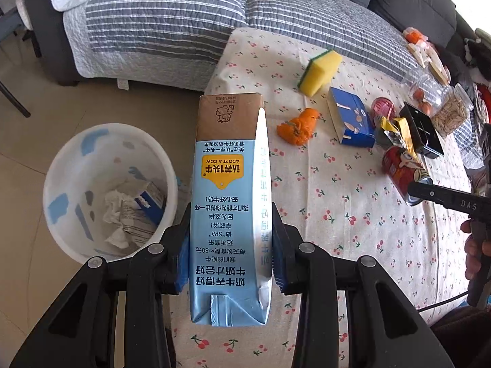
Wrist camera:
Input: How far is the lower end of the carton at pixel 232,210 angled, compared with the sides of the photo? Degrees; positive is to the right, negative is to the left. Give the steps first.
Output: Ends: lower 228,326; upper 235,92
Result: -2
